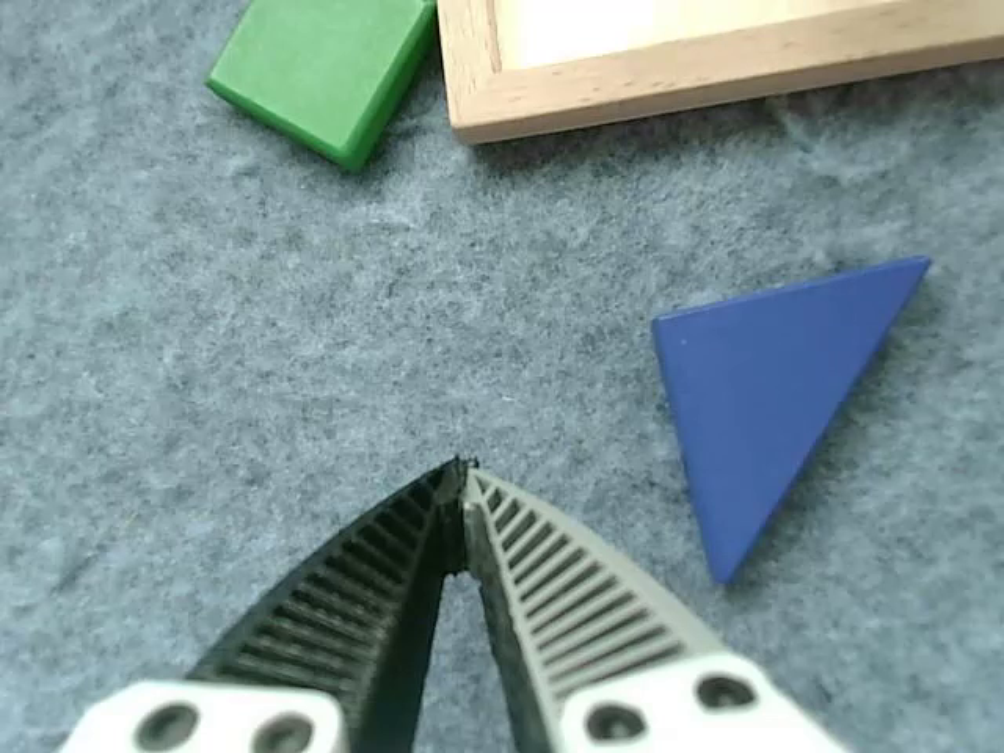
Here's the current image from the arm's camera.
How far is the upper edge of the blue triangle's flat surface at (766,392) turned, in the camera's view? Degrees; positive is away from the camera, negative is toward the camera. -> 2
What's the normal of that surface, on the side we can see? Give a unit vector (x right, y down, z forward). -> (-0.15, -0.05, -0.99)
